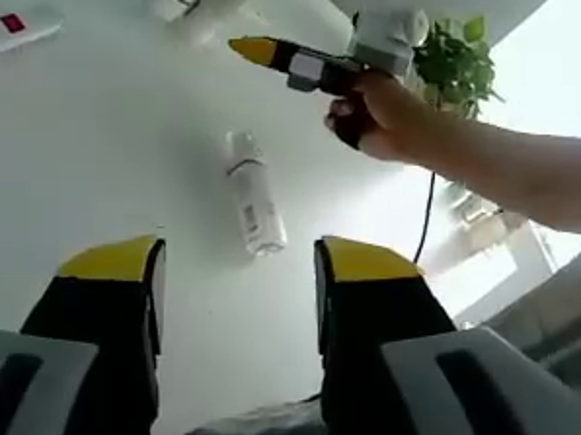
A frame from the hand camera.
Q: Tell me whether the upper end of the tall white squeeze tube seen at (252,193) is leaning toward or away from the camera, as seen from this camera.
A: away
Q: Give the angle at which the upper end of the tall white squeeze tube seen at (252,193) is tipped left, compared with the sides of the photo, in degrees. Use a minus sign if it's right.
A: 14
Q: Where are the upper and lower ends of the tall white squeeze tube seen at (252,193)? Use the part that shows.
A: (236,131) and (268,254)
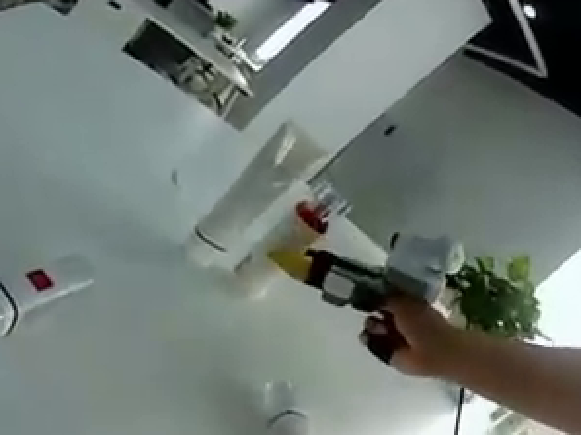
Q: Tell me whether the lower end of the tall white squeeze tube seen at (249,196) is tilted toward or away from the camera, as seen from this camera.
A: away
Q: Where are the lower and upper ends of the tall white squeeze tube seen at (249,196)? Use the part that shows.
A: (193,259) and (306,136)
